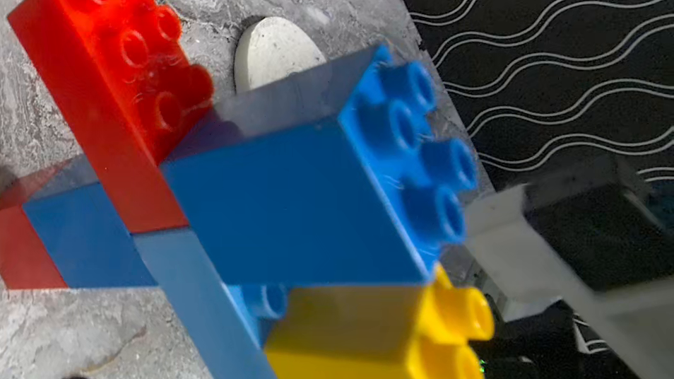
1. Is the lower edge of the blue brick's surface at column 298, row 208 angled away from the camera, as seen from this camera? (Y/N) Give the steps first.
Normal (right, down, forward): x=-0.26, y=0.50, z=-0.82
Result: Y
